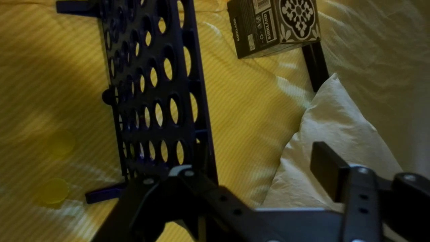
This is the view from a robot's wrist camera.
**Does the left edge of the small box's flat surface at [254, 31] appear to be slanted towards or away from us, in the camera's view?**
Away from us

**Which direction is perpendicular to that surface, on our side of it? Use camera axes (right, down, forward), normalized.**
x=-0.74, y=0.26, z=-0.61

